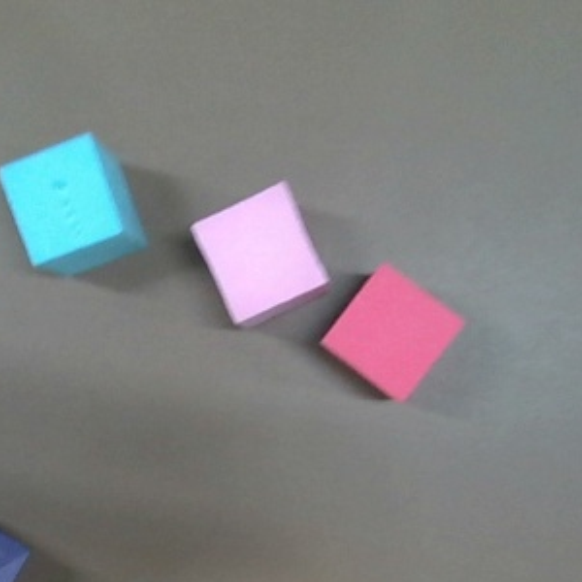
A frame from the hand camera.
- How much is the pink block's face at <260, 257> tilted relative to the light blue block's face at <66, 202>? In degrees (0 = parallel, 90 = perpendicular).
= 3°
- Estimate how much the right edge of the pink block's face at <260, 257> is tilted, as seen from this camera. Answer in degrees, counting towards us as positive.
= 6
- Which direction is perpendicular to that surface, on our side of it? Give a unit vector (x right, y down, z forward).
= (-0.06, -0.09, -0.99)
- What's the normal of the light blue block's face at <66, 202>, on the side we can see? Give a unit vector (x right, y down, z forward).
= (-0.04, -0.04, -1.00)
